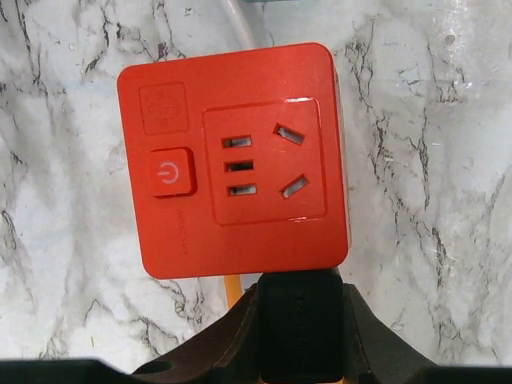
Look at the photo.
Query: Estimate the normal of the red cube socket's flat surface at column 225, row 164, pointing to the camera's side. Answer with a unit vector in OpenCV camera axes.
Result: x=-0.22, y=0.04, z=-0.97
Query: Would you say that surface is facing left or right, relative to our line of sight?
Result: left
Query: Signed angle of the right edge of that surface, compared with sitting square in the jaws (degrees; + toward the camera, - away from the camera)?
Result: 3
